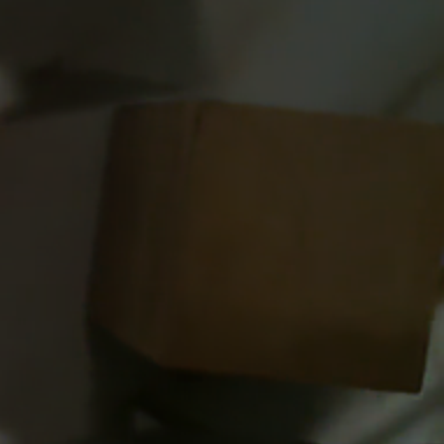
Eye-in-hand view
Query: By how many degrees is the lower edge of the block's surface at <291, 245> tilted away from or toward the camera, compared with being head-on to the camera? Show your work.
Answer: Normal (right, down, forward): [0.39, 0.07, -0.92]
Result: 6° away from the camera
